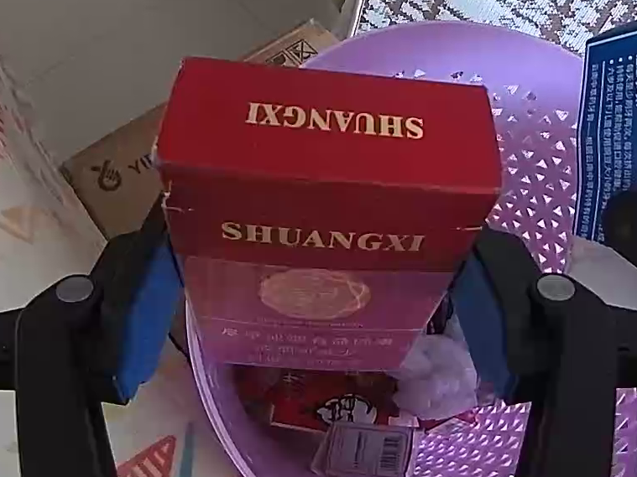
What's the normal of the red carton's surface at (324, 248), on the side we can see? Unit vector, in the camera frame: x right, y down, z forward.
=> [-0.03, 0.85, -0.52]
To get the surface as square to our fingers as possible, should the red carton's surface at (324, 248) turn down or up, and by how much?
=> Turn it up by 23°.
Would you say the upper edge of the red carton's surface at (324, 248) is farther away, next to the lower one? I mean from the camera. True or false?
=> False.
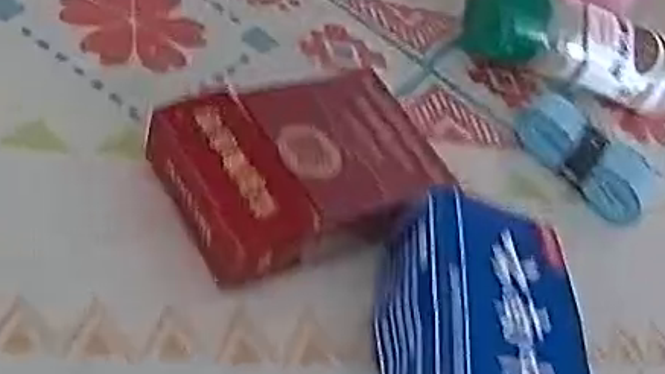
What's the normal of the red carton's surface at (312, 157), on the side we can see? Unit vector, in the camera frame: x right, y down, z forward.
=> [0.41, -0.62, -0.66]
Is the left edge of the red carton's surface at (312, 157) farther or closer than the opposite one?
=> Closer.
